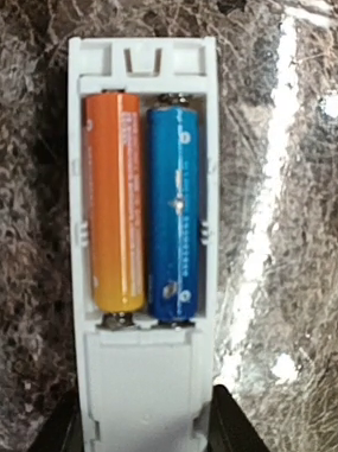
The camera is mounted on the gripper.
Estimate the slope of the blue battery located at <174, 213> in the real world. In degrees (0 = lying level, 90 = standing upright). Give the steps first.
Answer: Ends: lower <172, 322>; upper <174, 104>
Axis, upper to lower (right, down, forward): [-0.01, 0.99, 0.11]
Up: [0.15, 0.13, -0.98]
Result: 1 degree
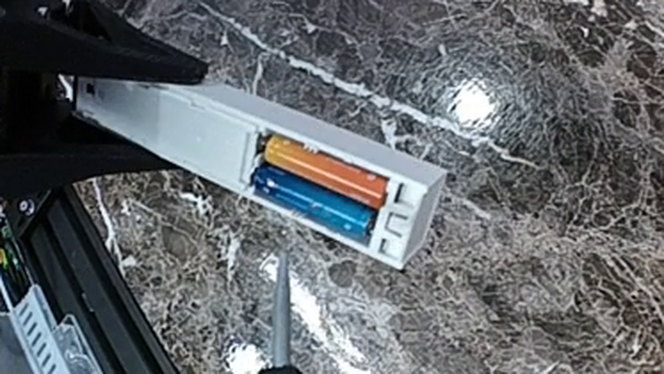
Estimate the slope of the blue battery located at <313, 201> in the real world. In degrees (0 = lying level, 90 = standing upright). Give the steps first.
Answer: Ends: left <254, 174>; right <372, 228>
Axis, right to left (right, down, forward): [-0.86, -0.38, 0.34]
Up: [-0.47, -0.22, -0.86]
Result: 11 degrees
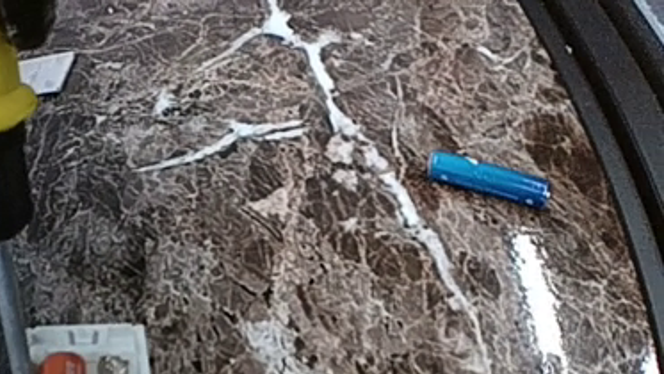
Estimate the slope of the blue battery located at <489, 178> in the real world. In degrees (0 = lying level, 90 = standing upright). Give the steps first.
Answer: Ends: right <548, 195>; left <429, 164>
Axis, left to right (right, down, forward): [0.95, 0.16, -0.27]
Up: [-0.13, -0.59, -0.80]
Result: 0 degrees
